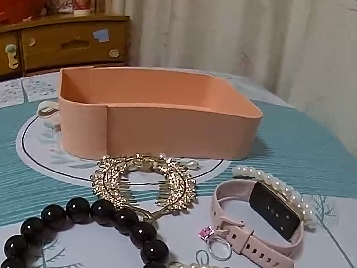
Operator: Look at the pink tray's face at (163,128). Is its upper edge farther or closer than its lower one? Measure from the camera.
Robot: closer
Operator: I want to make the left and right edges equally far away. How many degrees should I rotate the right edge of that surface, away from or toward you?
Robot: turn it 16° toward me
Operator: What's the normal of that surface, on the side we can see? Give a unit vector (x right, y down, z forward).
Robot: (0.28, 0.48, -0.83)
